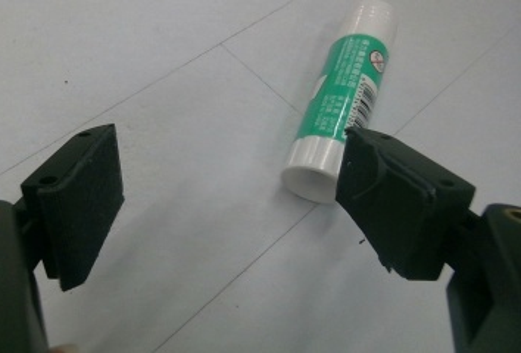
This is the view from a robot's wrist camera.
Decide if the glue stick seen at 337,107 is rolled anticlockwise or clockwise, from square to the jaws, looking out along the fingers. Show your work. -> Ends: upper 381,0; lower 301,196
Axis, lower to upper (right, down, forward): [0.39, -0.82, 0.42]
Fingers: [-0.15, -0.30, 0.94]
Result: clockwise
